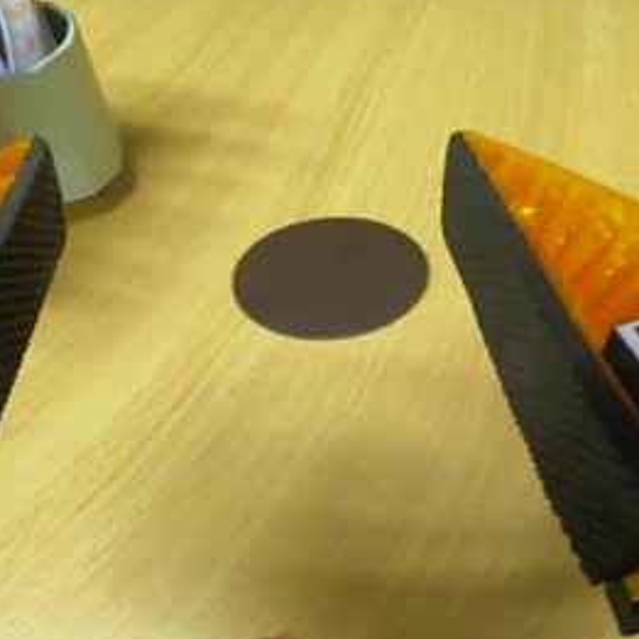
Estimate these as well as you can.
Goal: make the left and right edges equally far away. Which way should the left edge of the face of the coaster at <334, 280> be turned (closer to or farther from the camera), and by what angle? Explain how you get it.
Normal (right, down, forward): (-0.05, -0.58, -0.81)
Result: turn it 3 degrees closer to the camera
